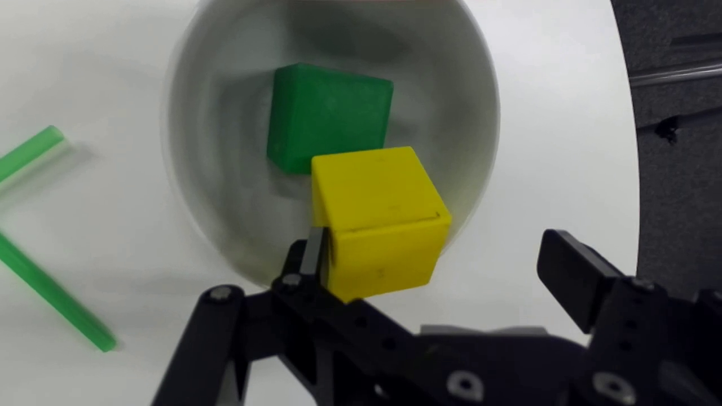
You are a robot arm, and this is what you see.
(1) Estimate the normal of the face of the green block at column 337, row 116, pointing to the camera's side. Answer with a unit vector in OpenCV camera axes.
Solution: x=0.35, y=0.26, z=-0.90
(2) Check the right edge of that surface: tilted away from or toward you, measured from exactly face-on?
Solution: away from me
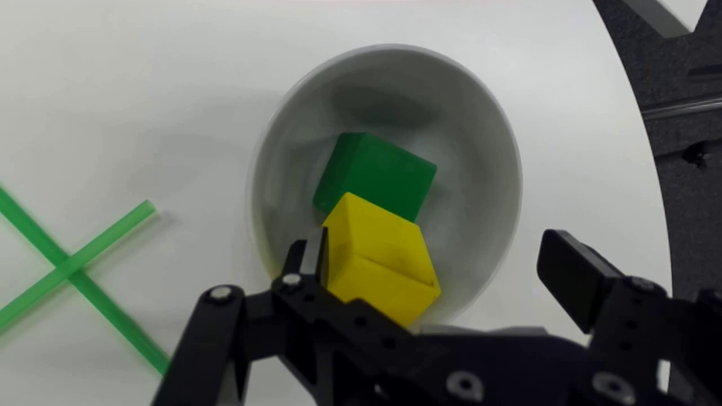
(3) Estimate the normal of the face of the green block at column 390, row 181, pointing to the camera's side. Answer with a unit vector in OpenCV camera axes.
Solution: x=0.30, y=0.14, z=-0.94
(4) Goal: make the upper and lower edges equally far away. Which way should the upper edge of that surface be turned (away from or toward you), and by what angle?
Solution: turn it 5 degrees away from me
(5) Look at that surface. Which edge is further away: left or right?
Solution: the right edge
